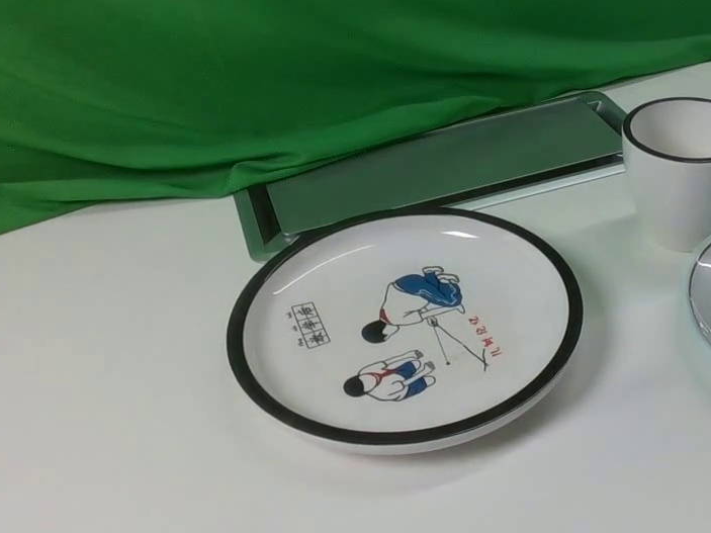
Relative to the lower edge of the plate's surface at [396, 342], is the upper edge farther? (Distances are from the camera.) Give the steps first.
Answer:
Normal (right, down, forward): [-0.12, -0.77, -0.62]
Result: yes
